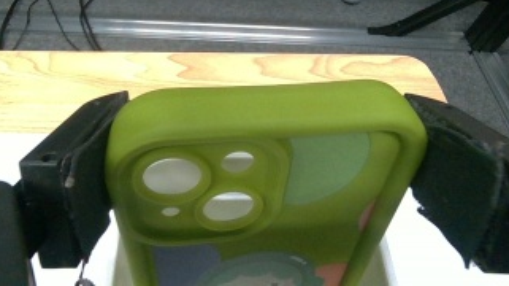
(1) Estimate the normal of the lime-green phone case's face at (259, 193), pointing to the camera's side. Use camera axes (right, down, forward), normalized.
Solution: [0.17, 0.62, -0.76]
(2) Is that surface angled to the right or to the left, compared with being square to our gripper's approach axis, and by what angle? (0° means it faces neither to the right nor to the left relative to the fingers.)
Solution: 6 deg to the right
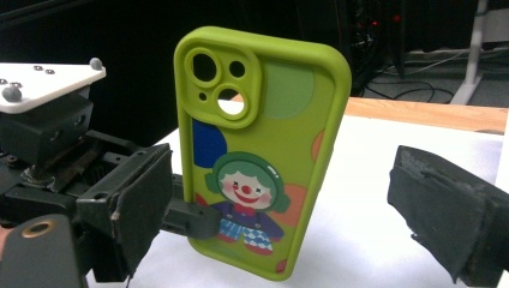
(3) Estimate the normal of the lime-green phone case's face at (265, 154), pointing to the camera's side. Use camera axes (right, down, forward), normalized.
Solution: [-0.29, 0.50, -0.82]
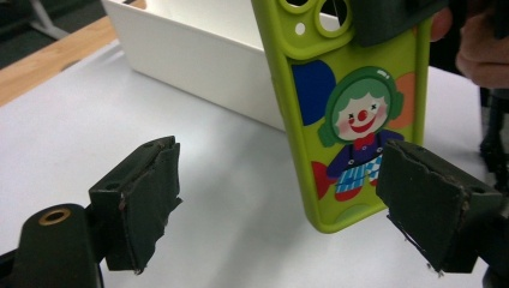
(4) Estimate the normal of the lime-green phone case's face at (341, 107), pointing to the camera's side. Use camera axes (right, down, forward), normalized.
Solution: [0.30, 0.46, -0.84]
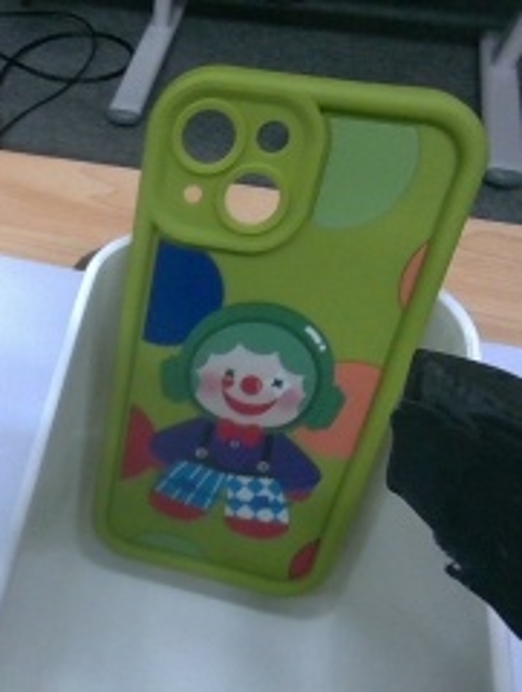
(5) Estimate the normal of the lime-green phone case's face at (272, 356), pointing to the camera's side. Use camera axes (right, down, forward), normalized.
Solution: [0.03, 0.42, -0.91]
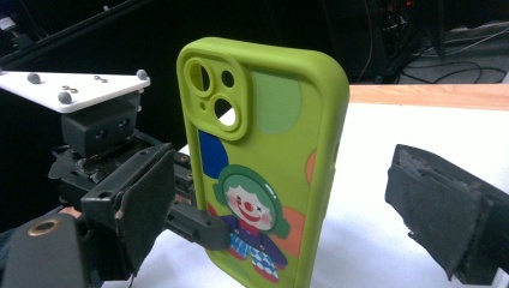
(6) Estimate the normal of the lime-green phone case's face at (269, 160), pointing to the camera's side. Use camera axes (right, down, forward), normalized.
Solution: [-0.58, 0.41, -0.70]
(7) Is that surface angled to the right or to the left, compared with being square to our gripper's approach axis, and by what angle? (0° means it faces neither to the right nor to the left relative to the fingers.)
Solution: 37 deg to the left
